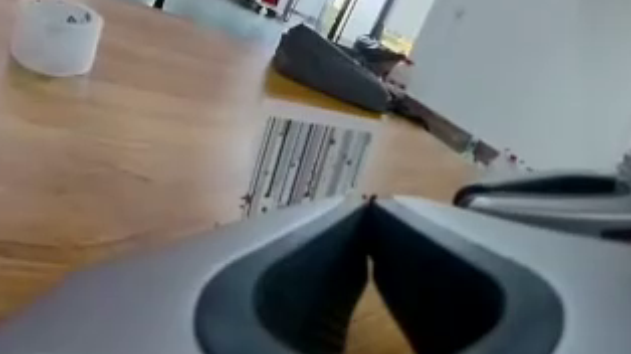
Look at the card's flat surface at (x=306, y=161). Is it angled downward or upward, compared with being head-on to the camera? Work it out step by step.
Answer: Normal (right, down, forward): (0.54, 0.42, -0.73)
Result: downward
